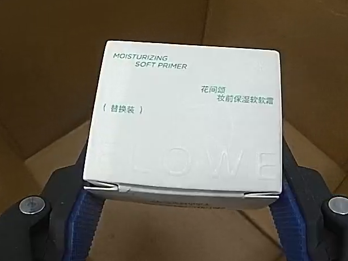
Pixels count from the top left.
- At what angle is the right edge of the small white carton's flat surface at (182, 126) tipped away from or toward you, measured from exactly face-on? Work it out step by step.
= Normal (right, down, forward): (-0.05, -0.23, -0.97)
Result: 1 deg toward
